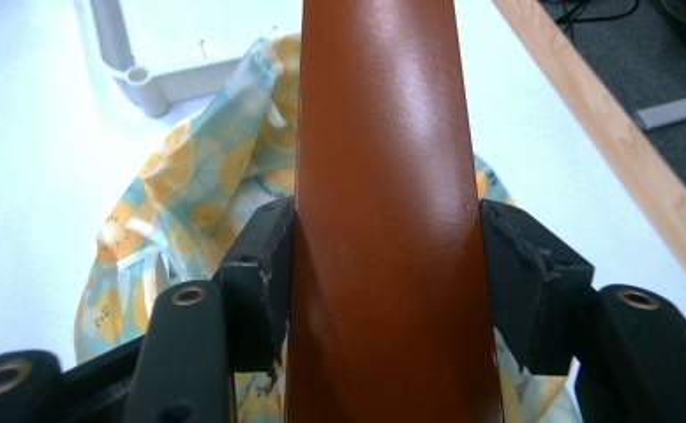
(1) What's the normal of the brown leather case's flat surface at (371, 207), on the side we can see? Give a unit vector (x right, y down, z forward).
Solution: (-0.01, -0.28, -0.96)
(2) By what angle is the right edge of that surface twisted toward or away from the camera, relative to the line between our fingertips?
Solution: 0°
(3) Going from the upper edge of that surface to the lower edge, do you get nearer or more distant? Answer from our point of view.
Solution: nearer
